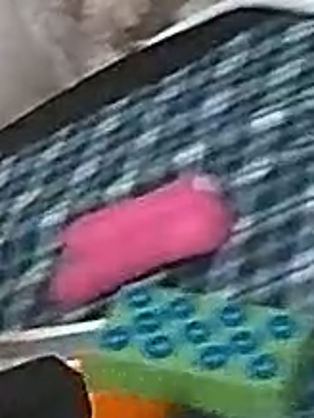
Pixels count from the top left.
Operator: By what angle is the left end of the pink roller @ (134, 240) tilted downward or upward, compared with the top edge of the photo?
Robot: down by 25°
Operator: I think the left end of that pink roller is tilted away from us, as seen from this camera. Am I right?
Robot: yes
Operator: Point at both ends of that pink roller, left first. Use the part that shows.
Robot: (43, 283) and (227, 198)
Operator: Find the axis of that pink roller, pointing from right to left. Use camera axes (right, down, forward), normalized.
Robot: [-0.79, 0.34, 0.51]
